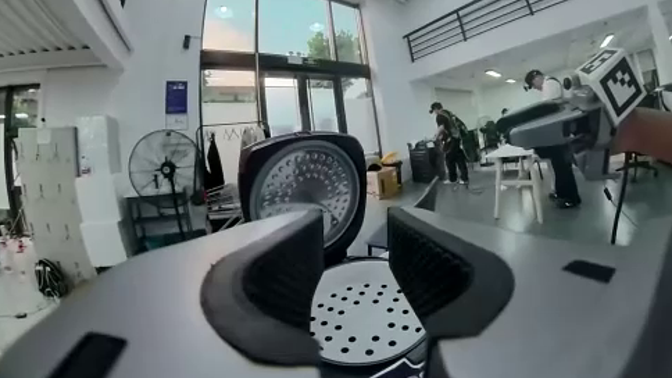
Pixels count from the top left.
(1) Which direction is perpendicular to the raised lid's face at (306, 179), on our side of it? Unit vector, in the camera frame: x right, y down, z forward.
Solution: (0.48, 0.35, -0.80)
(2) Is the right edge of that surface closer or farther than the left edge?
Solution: farther
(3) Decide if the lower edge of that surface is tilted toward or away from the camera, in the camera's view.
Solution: away
